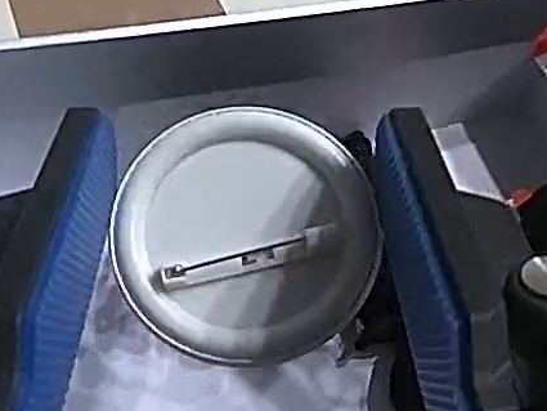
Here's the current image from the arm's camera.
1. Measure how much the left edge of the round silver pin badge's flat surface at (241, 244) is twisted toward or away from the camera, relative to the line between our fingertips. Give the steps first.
Normal (right, down, forward): [-0.01, -0.25, -0.97]
Line between the fingertips: [1.00, 0.00, 0.05]
Result: 3° away
